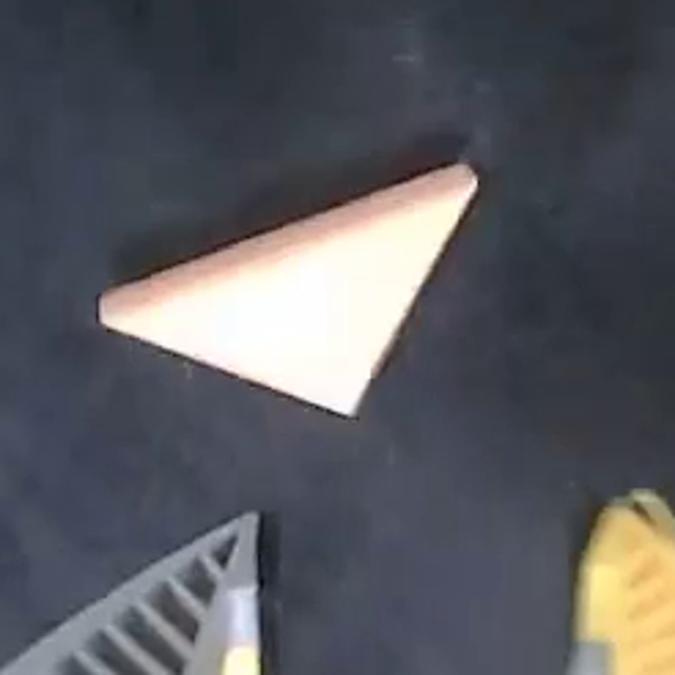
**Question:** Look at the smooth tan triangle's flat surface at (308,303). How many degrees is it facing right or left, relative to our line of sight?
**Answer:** 9 deg right

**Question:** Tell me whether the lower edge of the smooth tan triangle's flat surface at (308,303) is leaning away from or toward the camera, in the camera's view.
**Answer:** away from the camera

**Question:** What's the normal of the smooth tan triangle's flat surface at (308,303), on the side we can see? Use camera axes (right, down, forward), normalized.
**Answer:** (0.15, 0.52, -0.84)

